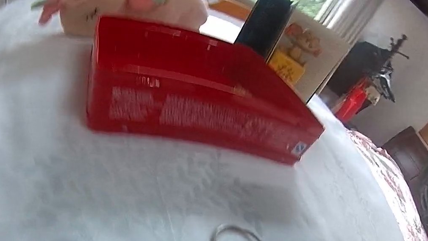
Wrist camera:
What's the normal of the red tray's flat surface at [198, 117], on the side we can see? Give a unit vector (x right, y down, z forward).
[0.28, 0.58, -0.77]
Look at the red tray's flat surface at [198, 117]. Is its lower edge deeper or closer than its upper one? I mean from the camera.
Deeper.
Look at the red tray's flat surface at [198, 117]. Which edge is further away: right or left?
Right.
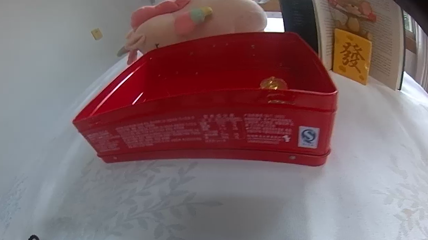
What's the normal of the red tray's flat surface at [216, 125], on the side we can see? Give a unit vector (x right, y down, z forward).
[-0.20, 0.55, -0.81]
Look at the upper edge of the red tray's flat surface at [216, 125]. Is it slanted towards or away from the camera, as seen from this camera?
Towards.
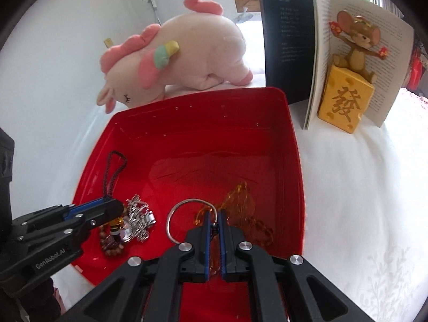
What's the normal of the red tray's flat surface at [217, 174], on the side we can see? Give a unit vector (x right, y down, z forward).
[-0.26, -0.51, -0.82]
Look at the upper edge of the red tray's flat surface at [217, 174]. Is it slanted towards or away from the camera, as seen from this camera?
Away.
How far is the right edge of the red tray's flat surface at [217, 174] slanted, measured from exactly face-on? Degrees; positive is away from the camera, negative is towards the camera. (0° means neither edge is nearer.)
-15
